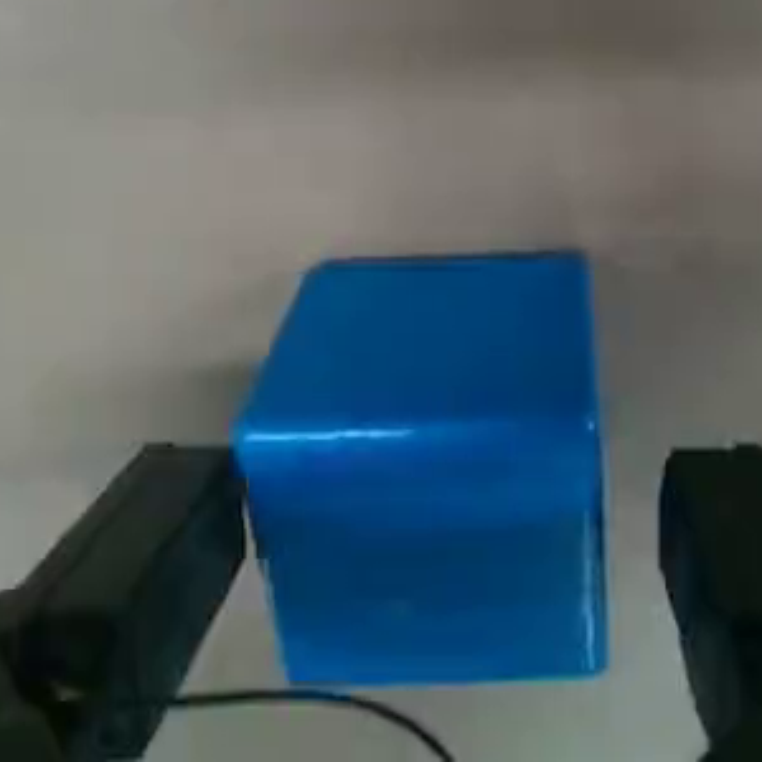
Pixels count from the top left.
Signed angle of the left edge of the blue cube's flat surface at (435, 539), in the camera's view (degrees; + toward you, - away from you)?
-7

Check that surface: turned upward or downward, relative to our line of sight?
downward

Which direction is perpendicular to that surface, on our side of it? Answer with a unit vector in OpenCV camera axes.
(-0.15, 0.56, -0.82)

